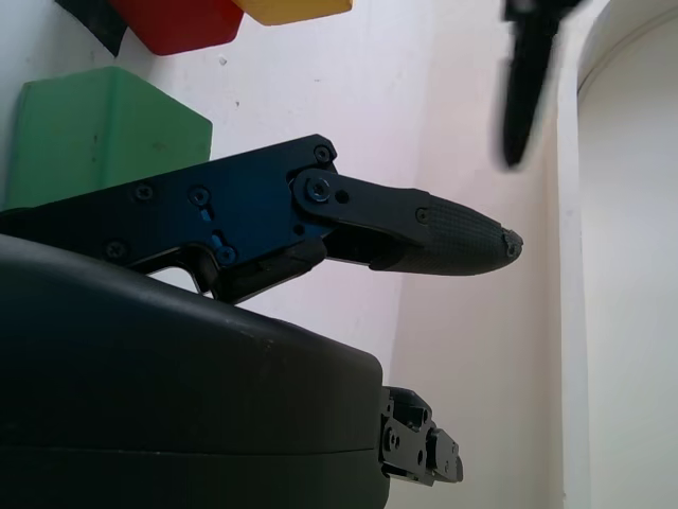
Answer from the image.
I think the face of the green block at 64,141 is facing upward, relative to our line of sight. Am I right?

yes

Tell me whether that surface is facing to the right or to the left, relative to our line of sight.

to the left

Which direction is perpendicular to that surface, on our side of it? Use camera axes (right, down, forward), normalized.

(-0.38, -0.11, -0.92)

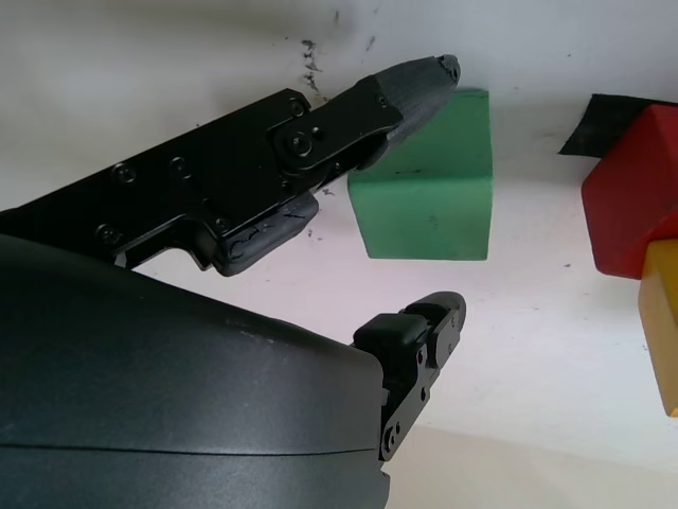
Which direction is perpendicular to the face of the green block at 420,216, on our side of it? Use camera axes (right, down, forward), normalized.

(-0.12, 0.81, -0.58)

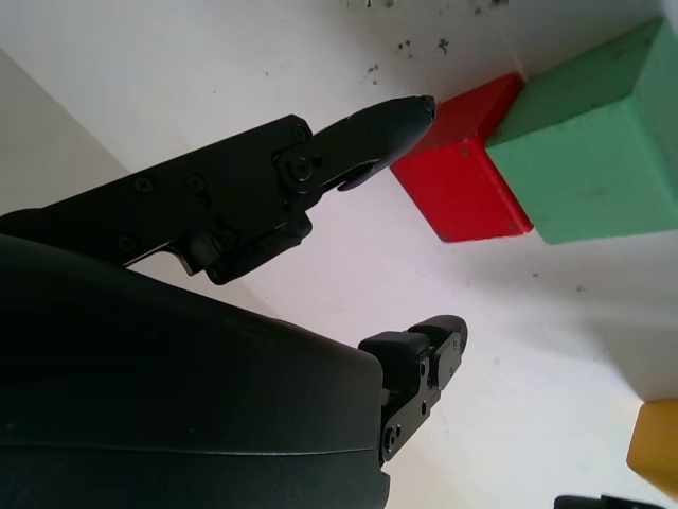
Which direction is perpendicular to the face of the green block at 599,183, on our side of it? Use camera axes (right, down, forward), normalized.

(-0.54, 0.72, -0.44)

